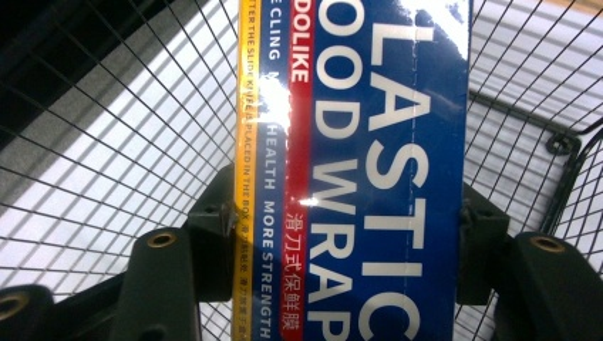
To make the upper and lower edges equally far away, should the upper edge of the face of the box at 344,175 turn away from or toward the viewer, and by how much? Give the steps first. Normal (right, down, forward): [-0.01, 0.08, -1.00]
Result: turn it 6 deg away from the viewer
